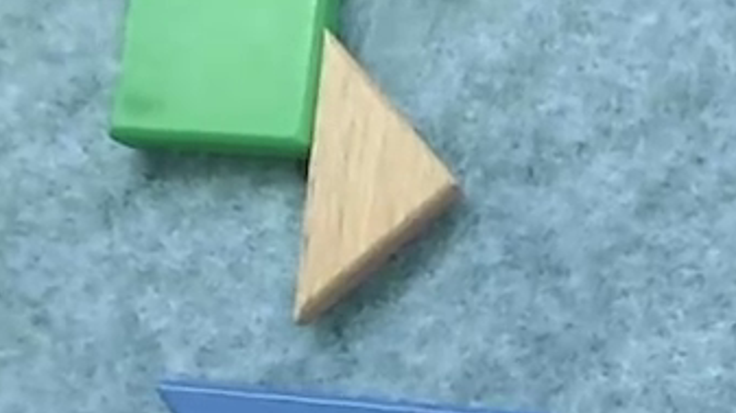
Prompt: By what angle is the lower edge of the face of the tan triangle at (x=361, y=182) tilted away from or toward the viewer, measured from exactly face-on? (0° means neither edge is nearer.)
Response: 13 degrees toward.

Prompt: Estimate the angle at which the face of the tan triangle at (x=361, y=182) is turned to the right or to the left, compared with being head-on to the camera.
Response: 16 degrees left.

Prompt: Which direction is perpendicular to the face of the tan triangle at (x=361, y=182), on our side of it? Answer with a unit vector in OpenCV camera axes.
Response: (-0.27, -0.19, -0.94)

